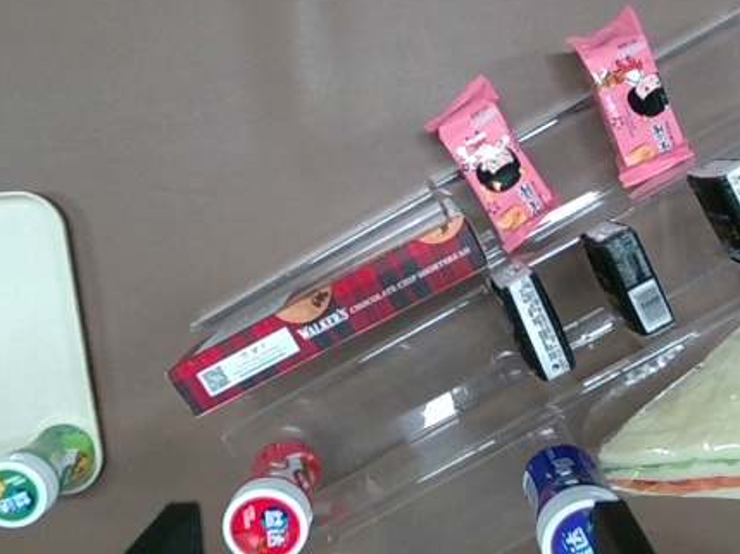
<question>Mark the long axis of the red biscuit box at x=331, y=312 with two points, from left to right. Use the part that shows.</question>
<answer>x=173, y=387 and x=478, y=243</answer>
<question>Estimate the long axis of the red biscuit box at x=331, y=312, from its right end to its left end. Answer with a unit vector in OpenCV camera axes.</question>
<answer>[-0.89, 0.43, 0.15]</answer>
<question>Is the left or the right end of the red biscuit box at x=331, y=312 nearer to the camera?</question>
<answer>Right</answer>
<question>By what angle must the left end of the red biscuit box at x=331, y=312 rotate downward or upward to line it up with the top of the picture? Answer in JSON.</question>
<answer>{"turn": "up", "degrees": 25}</answer>
